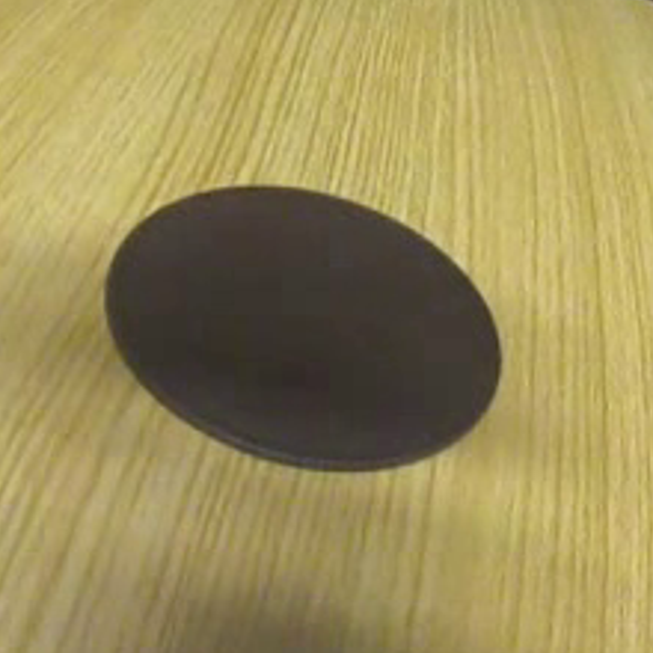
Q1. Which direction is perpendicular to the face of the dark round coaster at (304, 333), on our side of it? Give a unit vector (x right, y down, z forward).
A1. x=0.26, y=-0.65, z=-0.71

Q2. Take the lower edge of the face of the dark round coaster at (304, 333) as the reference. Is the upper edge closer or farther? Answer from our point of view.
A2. farther

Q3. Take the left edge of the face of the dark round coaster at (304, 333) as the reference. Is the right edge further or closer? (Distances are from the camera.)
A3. further

